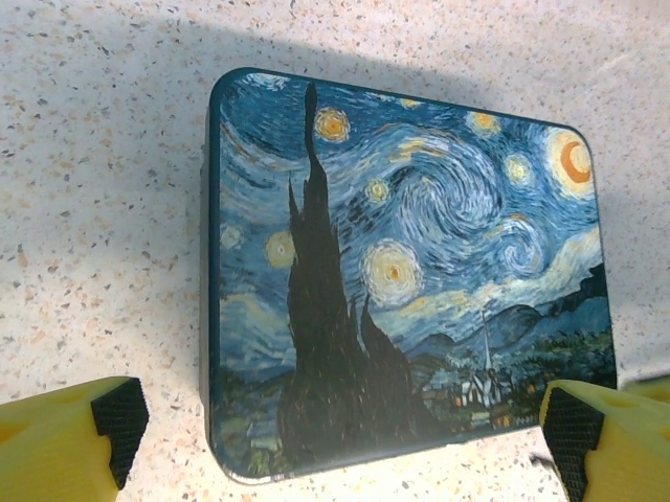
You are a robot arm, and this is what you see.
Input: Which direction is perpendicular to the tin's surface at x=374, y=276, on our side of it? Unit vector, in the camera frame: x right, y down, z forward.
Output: [0.38, -0.13, -0.92]
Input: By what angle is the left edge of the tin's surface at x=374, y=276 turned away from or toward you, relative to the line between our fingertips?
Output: Toward by 23°
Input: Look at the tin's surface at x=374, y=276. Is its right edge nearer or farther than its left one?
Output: Farther
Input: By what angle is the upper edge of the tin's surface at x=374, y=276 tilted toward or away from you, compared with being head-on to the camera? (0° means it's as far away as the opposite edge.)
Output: Away by 5°
